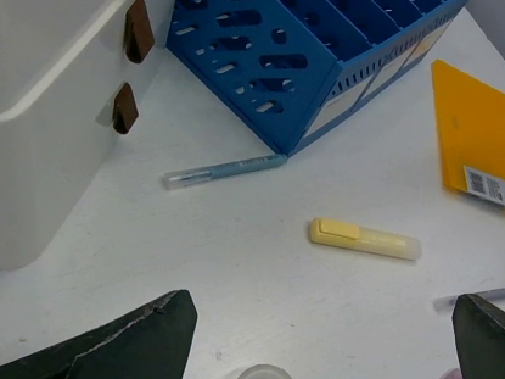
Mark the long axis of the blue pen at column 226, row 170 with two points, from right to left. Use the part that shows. column 287, row 158 and column 162, row 183
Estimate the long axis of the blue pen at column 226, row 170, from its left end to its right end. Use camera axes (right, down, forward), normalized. x=0.89, y=-0.21, z=0.41
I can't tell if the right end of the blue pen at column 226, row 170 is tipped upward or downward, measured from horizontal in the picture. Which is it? up
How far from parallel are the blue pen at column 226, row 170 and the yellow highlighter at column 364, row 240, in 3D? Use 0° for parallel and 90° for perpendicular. 27°
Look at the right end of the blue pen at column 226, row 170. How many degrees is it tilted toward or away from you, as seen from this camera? 22° away
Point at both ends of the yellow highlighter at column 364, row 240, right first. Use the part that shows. column 421, row 252 and column 307, row 228
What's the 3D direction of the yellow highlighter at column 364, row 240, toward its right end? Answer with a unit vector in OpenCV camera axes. x=0.94, y=0.22, z=0.27
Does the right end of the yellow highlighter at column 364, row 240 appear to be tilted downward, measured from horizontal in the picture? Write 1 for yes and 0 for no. 1
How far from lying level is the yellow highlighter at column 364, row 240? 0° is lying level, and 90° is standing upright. 3°
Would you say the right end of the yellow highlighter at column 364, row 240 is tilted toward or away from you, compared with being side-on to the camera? away
